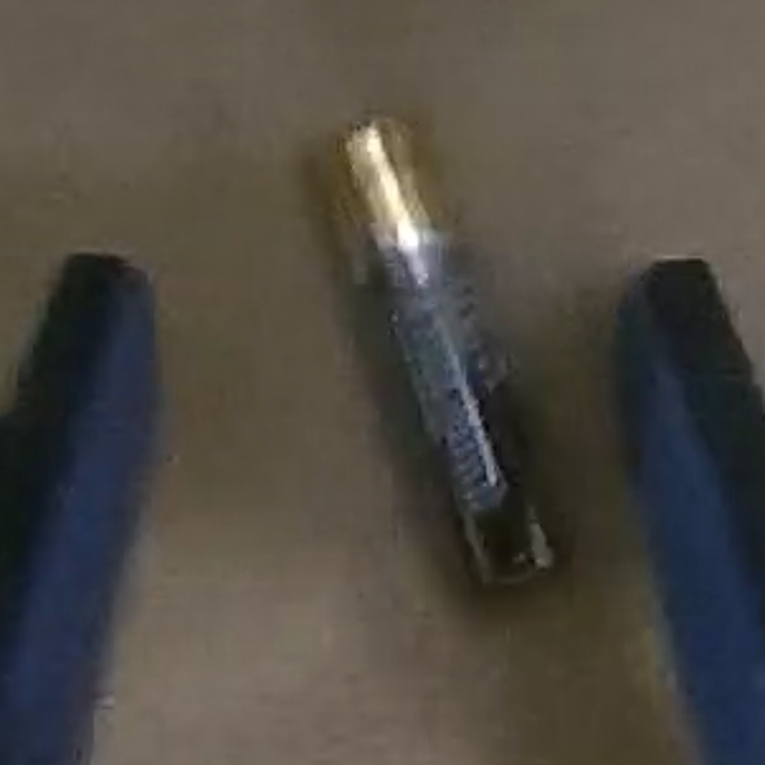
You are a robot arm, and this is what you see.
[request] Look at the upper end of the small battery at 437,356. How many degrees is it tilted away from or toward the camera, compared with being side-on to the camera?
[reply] Toward the camera by 1 deg
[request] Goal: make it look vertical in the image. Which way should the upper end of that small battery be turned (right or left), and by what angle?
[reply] Turn it right by 20 deg
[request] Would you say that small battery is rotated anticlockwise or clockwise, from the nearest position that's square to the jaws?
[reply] Anticlockwise
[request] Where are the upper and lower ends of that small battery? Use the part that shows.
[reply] 353,125 and 522,585
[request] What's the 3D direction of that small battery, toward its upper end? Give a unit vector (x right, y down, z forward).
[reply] x=-0.34, y=-0.94, z=-0.03
